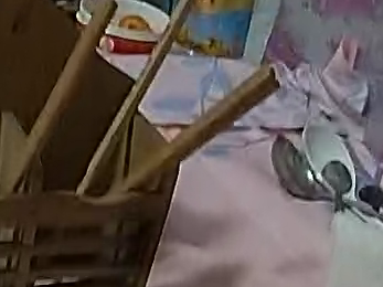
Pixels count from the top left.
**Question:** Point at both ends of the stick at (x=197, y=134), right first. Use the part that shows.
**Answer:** (x=277, y=73) and (x=117, y=195)

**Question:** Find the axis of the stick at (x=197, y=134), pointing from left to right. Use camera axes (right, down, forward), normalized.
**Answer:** (0.73, -0.55, -0.40)

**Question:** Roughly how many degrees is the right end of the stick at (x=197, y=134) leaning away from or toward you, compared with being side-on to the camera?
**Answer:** toward by 23 degrees

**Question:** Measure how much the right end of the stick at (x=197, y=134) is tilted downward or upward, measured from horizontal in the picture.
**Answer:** up by 37 degrees

